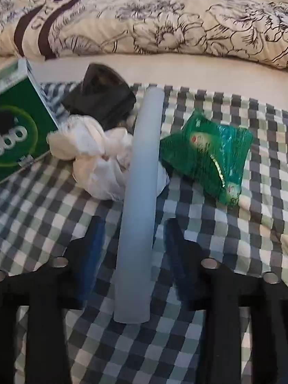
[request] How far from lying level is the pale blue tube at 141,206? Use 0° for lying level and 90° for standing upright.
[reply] 5°
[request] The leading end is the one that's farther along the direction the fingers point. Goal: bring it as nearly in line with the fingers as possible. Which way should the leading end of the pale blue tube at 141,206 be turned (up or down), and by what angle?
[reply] turn it 45° down
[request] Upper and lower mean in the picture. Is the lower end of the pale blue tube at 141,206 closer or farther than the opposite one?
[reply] closer
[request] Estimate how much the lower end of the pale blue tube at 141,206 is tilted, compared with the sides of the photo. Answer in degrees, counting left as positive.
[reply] 6
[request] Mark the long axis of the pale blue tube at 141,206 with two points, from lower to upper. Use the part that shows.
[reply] 127,323 and 152,86
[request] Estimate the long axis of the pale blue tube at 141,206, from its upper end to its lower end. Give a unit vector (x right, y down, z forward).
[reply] [-0.09, 0.91, -0.41]
